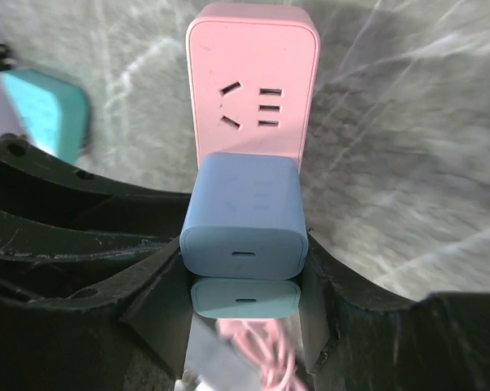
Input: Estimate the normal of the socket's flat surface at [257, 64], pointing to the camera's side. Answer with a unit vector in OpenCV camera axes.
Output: x=-0.06, y=0.68, z=-0.73
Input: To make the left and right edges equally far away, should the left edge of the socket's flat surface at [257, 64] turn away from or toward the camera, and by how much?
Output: Turn it toward the camera by 2 deg
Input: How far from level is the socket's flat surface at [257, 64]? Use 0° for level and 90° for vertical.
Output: 36 deg
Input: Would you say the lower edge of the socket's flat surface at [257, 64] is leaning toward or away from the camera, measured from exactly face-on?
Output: Away from the camera
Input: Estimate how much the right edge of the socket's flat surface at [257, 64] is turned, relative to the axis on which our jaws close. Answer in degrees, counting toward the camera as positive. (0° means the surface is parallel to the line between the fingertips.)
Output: 1
